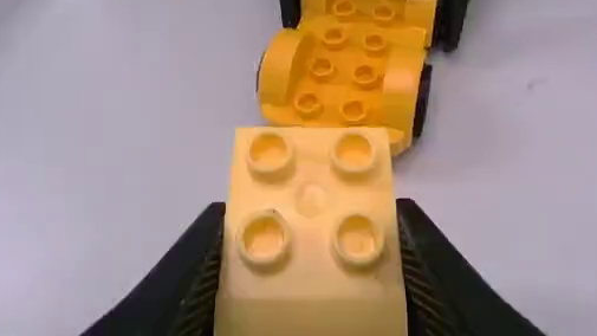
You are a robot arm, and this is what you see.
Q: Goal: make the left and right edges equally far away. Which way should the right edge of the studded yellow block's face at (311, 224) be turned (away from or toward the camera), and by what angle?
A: Turn it 1° away from the camera.
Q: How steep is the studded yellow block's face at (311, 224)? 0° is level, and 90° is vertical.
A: 8°.
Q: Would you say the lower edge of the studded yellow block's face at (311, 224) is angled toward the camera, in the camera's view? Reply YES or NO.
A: YES
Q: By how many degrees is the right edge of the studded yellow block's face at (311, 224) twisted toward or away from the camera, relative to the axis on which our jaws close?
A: 0°.
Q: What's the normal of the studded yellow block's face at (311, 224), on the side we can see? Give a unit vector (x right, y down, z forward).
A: (-0.03, -0.39, -0.92)
